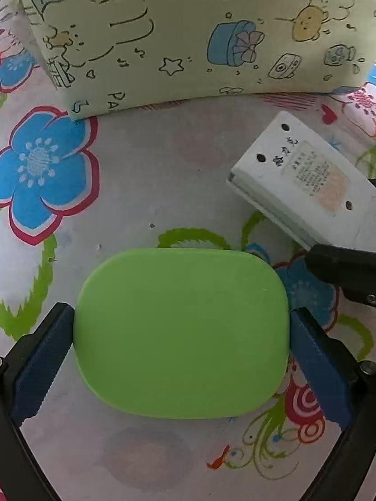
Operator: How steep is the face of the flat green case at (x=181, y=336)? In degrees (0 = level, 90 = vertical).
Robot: 3 degrees
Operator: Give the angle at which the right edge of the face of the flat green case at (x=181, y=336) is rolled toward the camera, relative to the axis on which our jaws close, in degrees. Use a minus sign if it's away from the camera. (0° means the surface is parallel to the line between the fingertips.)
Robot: 2
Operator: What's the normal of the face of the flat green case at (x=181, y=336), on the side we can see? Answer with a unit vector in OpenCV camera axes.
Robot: [0.01, -0.24, -0.97]
